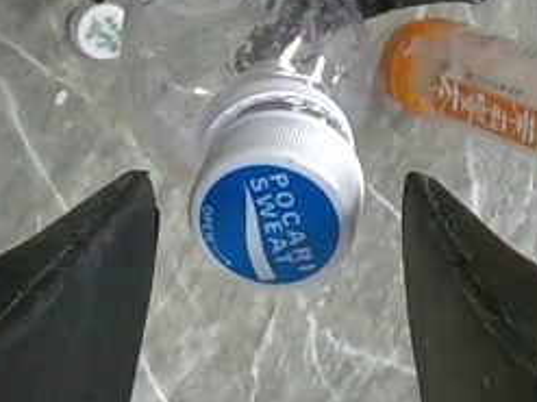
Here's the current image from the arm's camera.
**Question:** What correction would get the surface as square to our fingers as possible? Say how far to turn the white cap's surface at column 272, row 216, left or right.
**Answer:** turn it 1 degree right

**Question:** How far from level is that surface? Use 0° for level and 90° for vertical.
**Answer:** 33 degrees

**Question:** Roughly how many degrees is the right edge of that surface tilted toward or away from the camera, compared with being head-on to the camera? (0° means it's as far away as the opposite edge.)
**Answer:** 4 degrees toward

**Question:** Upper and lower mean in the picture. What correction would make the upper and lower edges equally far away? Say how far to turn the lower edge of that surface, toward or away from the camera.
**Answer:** turn it 32 degrees toward the camera

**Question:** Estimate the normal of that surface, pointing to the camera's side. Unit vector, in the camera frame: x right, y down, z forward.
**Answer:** x=-0.06, y=0.52, z=-0.85

